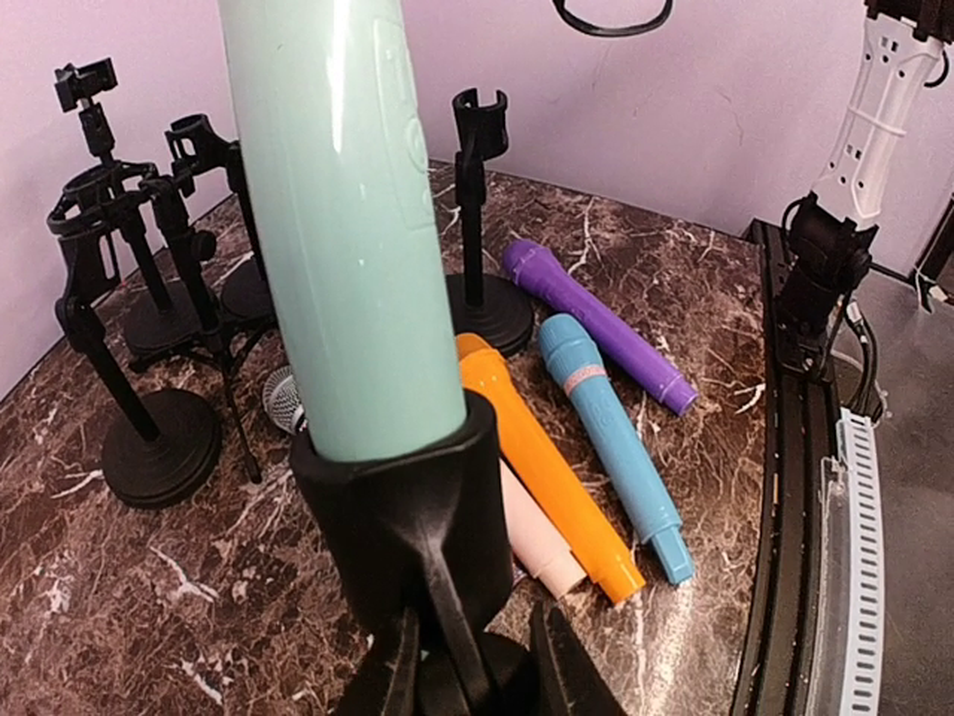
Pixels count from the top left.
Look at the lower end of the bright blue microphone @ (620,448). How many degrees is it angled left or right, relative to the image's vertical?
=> 27 deg right
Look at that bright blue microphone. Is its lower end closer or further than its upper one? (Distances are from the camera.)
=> closer
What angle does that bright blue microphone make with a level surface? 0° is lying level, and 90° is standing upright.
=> 4 deg
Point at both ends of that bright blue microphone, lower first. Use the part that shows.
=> (684,581) and (550,318)
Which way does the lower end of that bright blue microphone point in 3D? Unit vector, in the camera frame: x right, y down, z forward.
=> [0.31, 0.75, -0.58]
